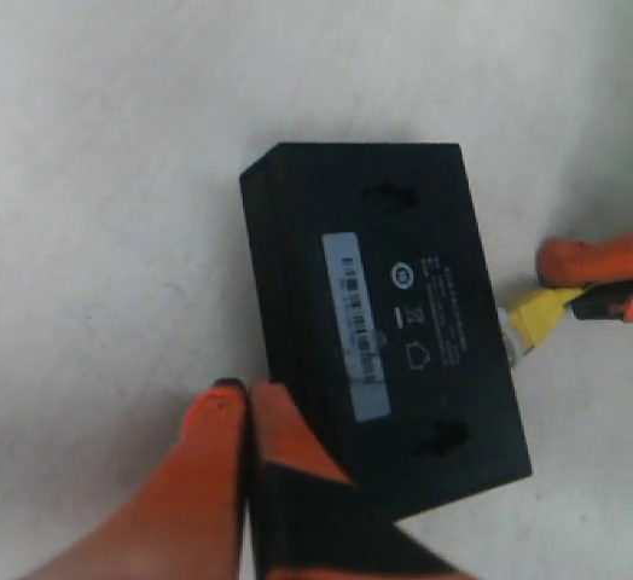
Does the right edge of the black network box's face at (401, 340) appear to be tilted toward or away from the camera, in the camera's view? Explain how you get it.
Normal (right, down, forward): (0.53, -0.16, -0.83)
Result: Away.

